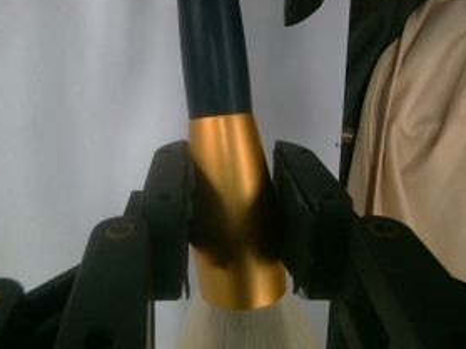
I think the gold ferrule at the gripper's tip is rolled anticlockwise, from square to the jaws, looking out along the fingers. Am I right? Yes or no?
yes
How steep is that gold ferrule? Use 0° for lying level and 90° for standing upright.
13°
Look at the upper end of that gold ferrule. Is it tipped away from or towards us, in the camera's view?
towards
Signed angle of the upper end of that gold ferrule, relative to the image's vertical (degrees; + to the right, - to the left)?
-8
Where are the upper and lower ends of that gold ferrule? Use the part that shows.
<223, 114> and <249, 308>
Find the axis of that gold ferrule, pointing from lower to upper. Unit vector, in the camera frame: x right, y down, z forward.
(-0.12, -0.96, -0.24)
